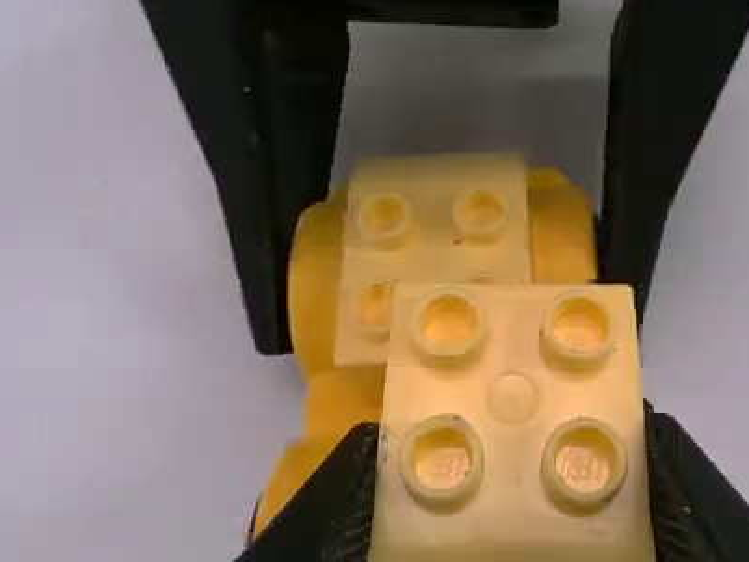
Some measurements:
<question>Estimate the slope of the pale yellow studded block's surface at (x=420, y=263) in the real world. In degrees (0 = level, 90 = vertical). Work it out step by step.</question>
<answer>Normal (right, down, forward): [-0.29, -0.34, -0.89]
Up: [-0.20, -0.41, -0.89]
Result: 6 deg.</answer>
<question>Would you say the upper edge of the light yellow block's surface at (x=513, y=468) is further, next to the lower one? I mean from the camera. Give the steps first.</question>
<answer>Normal (right, down, forward): [-0.20, -0.40, -0.89]
Result: Yes.</answer>
